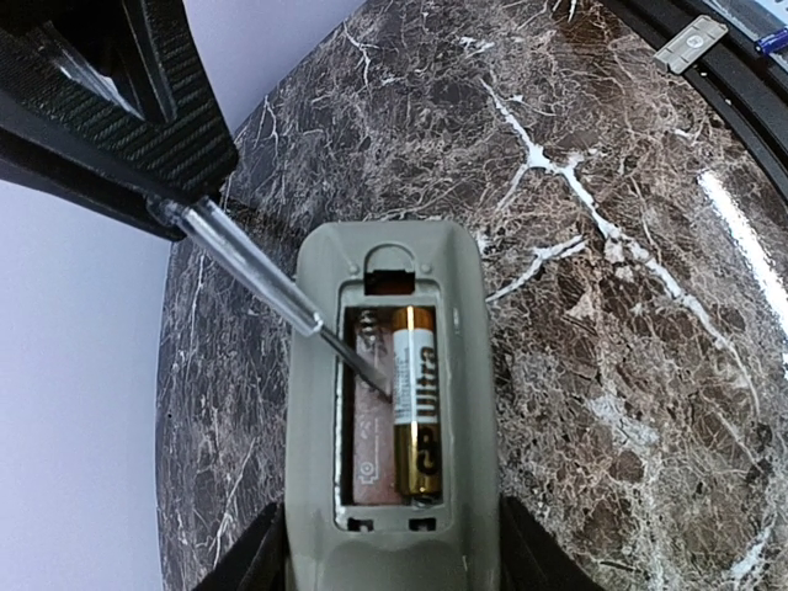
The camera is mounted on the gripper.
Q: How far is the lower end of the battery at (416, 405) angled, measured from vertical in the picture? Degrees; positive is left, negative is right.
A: -3
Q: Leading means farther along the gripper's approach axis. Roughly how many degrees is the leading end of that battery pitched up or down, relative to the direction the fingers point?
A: up by 44°
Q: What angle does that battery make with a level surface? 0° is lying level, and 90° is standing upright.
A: 1°
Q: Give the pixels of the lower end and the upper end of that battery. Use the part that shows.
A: (421, 503) and (410, 306)
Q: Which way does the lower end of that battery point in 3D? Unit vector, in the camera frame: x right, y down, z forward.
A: [0.04, 0.92, -0.38]
